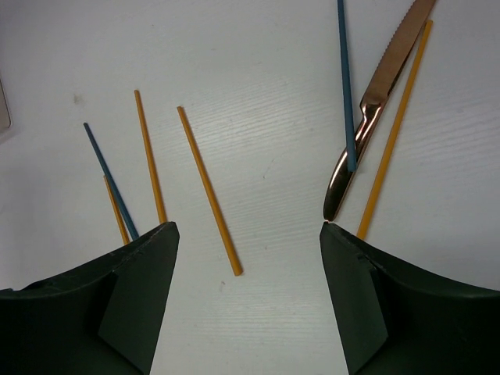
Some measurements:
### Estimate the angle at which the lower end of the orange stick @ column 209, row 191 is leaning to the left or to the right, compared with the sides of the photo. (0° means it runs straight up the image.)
20 degrees to the right

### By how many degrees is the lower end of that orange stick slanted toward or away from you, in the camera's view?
8 degrees toward me

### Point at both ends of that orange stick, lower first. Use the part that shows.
column 239, row 275 and column 179, row 106

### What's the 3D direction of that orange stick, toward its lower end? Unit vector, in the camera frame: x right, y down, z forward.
x=0.35, y=0.93, z=-0.09

